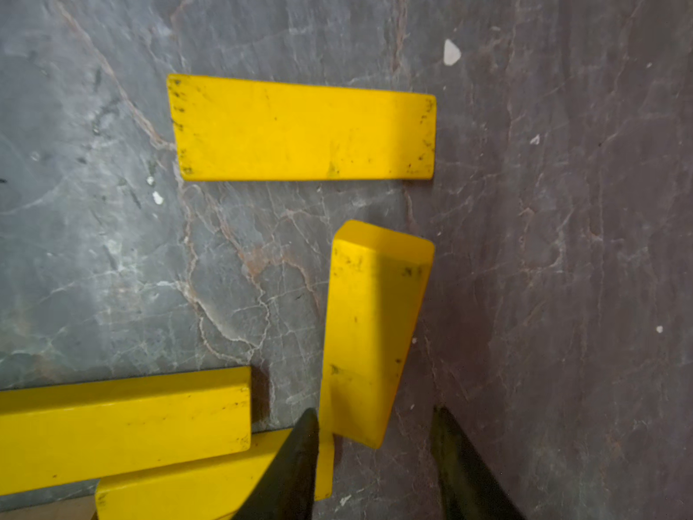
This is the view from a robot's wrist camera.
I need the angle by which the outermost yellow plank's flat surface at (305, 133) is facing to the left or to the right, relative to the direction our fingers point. 20 degrees right
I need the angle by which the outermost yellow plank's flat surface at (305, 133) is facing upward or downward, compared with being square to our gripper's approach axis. 12 degrees up
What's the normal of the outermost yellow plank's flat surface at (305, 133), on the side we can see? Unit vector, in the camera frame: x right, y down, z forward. (0.26, 0.24, -0.94)
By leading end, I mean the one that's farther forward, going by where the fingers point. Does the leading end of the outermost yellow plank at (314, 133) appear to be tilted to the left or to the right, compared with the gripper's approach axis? right
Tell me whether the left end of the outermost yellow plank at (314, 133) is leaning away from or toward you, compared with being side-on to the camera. toward
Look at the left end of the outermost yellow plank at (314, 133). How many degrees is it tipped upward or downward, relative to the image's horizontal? 2 degrees up
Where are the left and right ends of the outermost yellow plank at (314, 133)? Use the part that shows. (173, 127) and (436, 137)
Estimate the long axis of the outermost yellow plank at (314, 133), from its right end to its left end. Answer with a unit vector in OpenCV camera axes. (-0.97, 0.09, -0.24)
